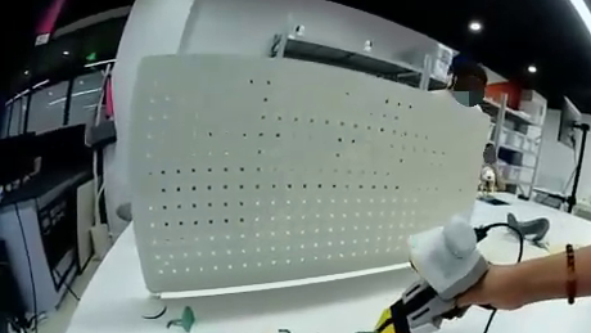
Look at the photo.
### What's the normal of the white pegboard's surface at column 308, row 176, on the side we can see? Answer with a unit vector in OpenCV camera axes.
x=0.23, y=0.15, z=-0.96

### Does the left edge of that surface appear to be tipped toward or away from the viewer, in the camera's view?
toward the viewer

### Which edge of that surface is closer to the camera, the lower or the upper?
the upper edge

